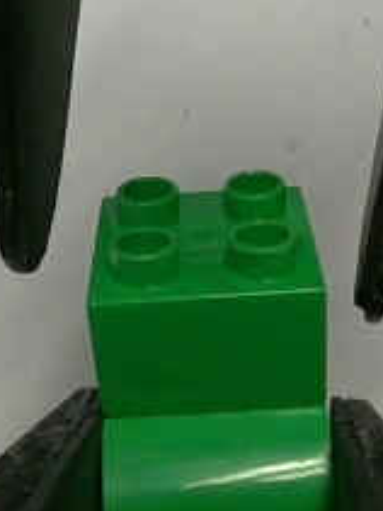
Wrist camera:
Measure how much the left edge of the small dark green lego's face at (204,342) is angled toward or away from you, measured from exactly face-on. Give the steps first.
Normal (right, down, forward): [0.01, 0.43, -0.90]
Result: 2° toward me
